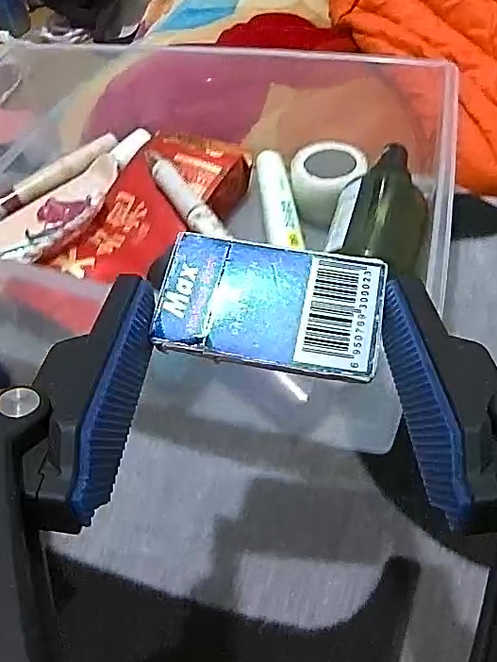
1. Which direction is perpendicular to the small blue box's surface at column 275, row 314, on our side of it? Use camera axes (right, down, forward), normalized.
(-0.05, -0.31, -0.95)
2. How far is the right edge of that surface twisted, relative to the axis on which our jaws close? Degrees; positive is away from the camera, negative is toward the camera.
-2
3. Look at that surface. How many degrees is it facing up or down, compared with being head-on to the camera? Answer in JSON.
{"direction": "up", "degrees": 19}
